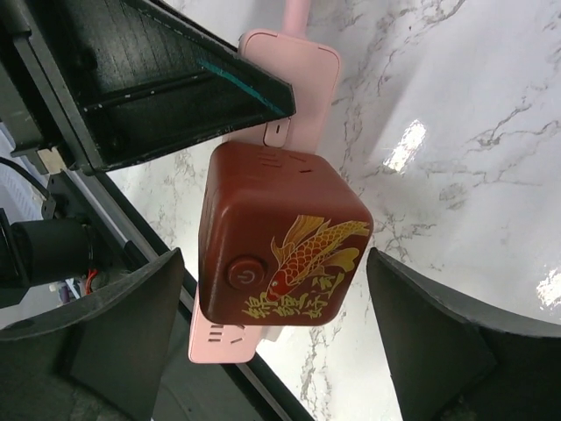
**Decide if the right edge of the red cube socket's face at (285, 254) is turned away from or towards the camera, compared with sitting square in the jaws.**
Away.

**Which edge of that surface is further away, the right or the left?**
The right edge.

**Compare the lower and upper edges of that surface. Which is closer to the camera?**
The upper edge.

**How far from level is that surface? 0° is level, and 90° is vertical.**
49 deg.

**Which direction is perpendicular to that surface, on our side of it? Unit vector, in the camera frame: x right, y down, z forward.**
[0.19, 0.45, -0.87]

